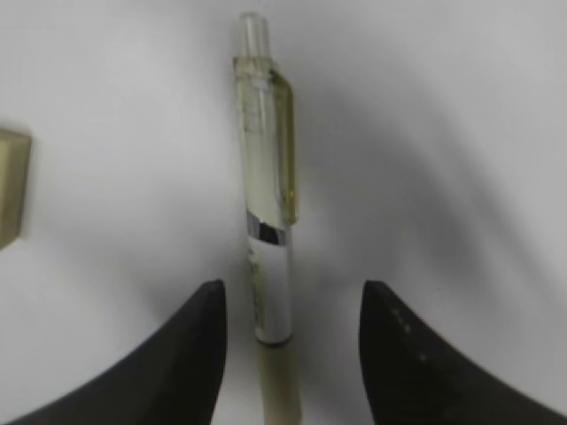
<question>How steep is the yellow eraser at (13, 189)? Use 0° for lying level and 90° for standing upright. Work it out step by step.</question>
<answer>Ends: upper (17, 131); lower (8, 249)
Axis, lower to upper (right, down, forward): [0.23, -0.93, -0.30]
Up: [0.04, 0.30, -0.95]
Result: 1 degree</answer>
